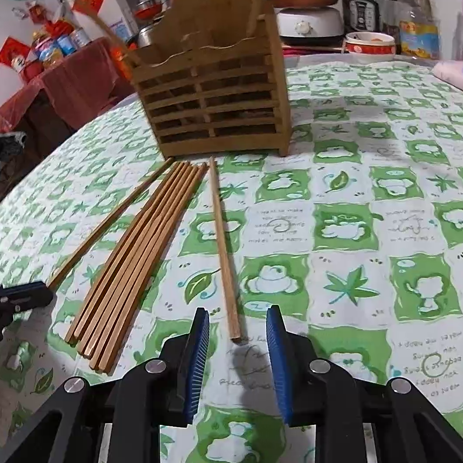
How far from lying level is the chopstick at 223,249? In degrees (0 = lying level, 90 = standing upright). 0 degrees
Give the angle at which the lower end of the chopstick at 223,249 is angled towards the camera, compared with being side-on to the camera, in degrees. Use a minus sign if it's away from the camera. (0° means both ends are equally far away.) 49
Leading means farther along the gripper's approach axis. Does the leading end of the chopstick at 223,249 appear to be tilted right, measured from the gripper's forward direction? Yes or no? No
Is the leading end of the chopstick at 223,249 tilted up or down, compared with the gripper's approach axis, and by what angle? 32 degrees up
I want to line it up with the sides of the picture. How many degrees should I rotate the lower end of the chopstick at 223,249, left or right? Turn it 8 degrees left
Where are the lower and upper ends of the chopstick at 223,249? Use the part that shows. 236,341 and 210,156
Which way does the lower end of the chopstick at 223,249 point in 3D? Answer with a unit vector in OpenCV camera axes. x=0.12, y=0.69, z=-0.72
